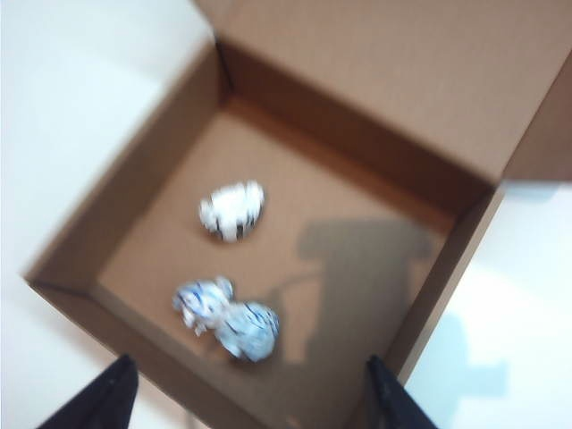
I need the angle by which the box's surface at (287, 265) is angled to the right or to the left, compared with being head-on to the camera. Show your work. Normal (right, down, forward): (-0.07, -0.26, -0.96)
Result: left by 4°
